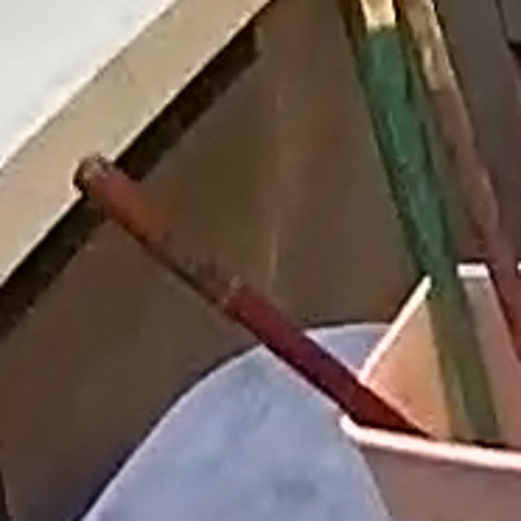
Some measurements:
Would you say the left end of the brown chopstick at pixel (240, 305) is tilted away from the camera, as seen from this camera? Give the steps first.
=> Ends: left (75, 167); right (410, 439)
Axis, right to left (right, down, forward): [-0.71, -0.57, -0.41]
Result: No.
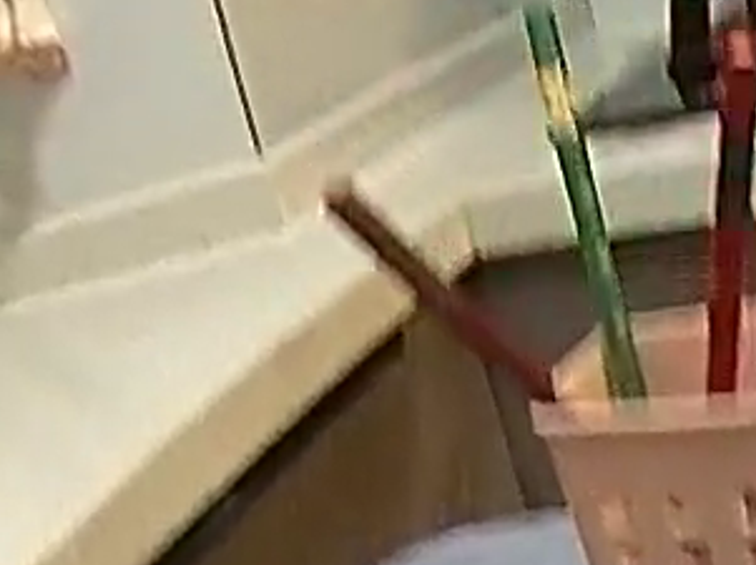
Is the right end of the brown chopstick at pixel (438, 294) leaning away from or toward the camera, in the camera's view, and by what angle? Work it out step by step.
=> Ends: right (550, 399); left (327, 190)
Axis, left to right (right, down, forward): [0.71, 0.66, 0.26]
Result: Away by 17 degrees.
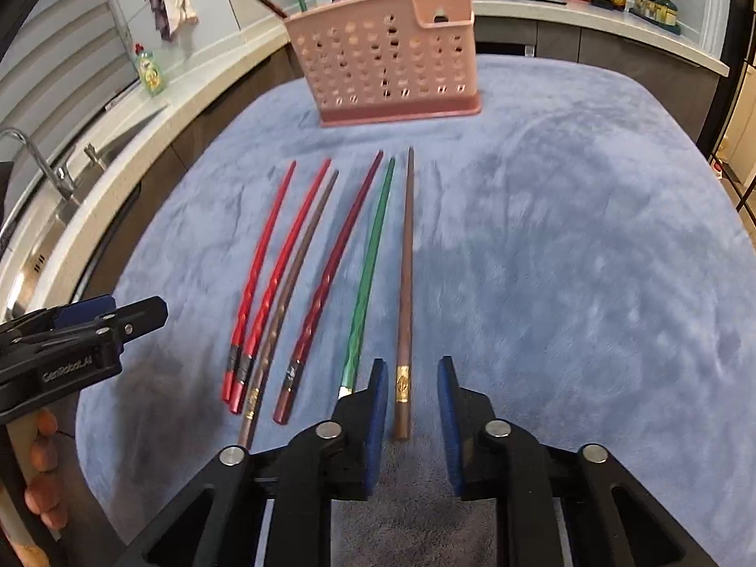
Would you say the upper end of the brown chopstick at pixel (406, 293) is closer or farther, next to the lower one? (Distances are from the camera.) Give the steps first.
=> Ends: upper (411, 147); lower (401, 440)
Axis, lower to upper (right, down, forward): [0.08, -0.83, 0.55]
Result: Farther.
